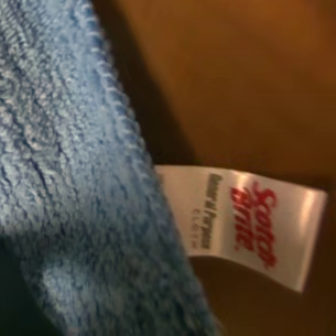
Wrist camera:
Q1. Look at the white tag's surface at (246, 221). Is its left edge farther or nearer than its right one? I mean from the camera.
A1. Nearer

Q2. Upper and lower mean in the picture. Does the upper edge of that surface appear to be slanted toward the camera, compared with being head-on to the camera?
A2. Yes

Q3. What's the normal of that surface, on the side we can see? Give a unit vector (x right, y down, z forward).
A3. (0.15, 0.26, -0.95)

